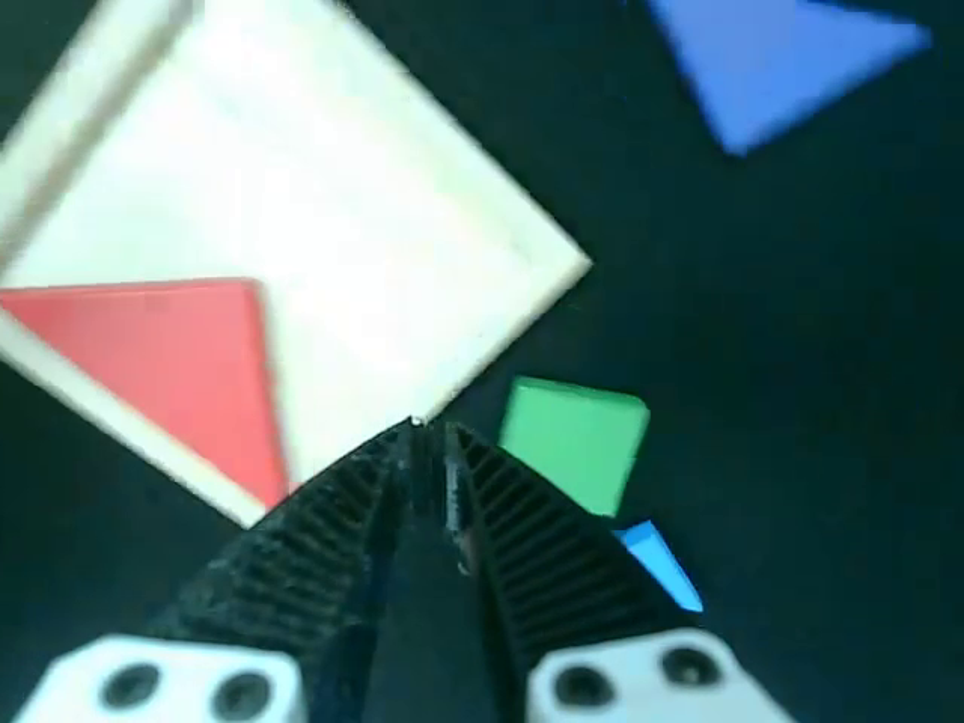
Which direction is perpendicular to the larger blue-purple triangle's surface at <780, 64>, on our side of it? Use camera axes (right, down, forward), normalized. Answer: [0.01, 0.41, -0.91]
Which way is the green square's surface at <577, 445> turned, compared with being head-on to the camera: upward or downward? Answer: down
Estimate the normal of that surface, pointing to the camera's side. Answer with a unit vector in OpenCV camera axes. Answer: [-0.01, 0.40, -0.92]
